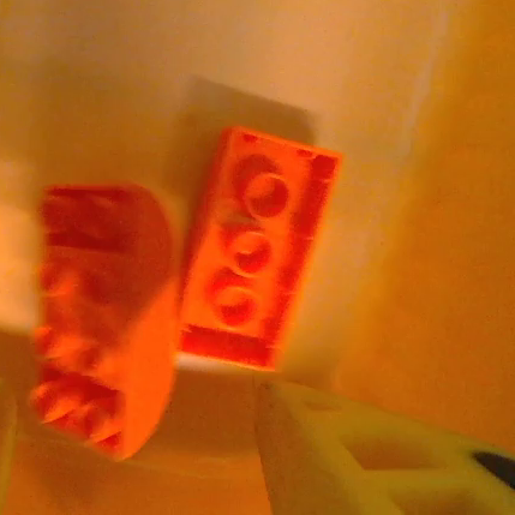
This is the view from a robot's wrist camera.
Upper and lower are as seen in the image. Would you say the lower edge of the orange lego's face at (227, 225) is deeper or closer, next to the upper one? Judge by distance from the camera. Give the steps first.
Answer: Normal (right, down, forward): (0.30, 0.23, -0.93)
Result: Deeper
